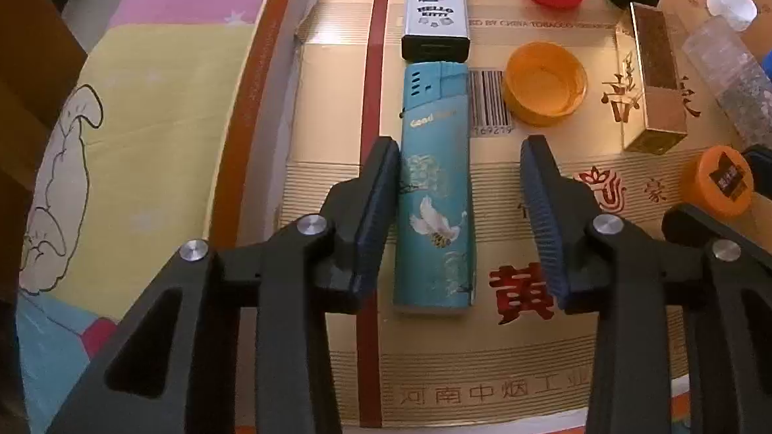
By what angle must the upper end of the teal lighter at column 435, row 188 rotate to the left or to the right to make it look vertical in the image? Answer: turn it right by 1°
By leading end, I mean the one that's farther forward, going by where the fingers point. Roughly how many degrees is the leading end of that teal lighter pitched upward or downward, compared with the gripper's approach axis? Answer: up by 39°
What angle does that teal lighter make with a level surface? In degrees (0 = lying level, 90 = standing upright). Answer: 4°
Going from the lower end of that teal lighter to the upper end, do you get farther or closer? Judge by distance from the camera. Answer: farther
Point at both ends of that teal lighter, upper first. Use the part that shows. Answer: column 434, row 62 and column 438, row 312
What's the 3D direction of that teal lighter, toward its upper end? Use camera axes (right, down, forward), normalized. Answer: (0.04, -0.98, 0.19)
